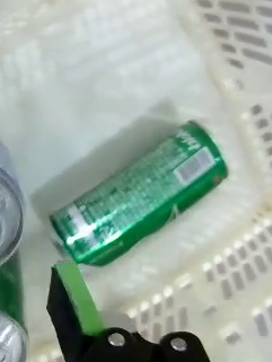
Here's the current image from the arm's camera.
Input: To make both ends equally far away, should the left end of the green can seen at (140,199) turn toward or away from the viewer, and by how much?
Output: turn it away from the viewer by 7°
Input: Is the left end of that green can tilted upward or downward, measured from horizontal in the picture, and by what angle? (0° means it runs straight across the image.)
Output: down by 34°
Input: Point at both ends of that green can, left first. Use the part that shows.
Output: (62,249) and (216,144)
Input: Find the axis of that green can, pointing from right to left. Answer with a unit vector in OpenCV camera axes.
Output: [-0.83, 0.54, -0.14]
